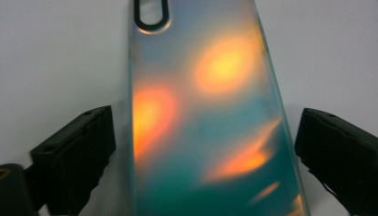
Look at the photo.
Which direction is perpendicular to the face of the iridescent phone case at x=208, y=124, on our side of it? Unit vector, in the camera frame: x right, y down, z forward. x=0.00, y=-0.35, z=-0.94
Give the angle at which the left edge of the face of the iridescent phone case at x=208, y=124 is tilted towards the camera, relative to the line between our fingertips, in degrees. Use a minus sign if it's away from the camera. -1
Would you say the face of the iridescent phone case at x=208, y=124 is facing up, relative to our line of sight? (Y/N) Y
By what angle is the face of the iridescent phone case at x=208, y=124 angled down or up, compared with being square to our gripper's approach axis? 38 degrees up.
